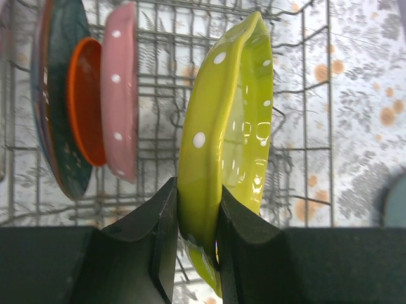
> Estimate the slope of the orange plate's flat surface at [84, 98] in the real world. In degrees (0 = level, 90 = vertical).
75°
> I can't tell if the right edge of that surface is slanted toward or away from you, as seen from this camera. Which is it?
Away
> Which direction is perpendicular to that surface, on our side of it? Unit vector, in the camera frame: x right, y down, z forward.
(1.00, -0.02, 0.03)
